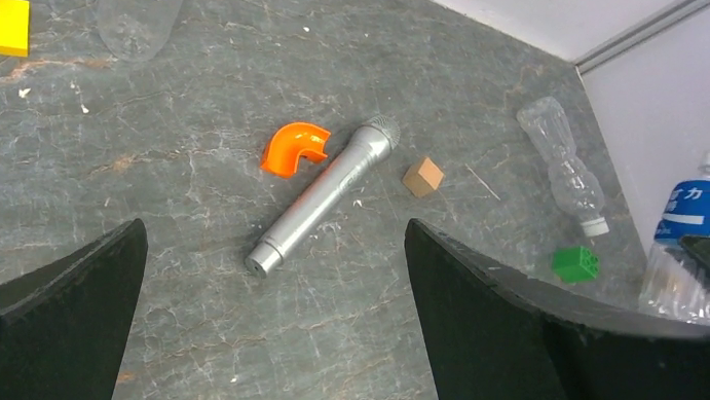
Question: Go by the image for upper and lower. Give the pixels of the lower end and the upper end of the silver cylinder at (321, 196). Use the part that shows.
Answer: (251, 272) and (391, 119)

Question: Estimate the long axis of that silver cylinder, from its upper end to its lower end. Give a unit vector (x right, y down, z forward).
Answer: (-0.52, 0.62, -0.59)

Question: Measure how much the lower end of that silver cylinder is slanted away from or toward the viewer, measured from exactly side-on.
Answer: 36° toward the viewer.

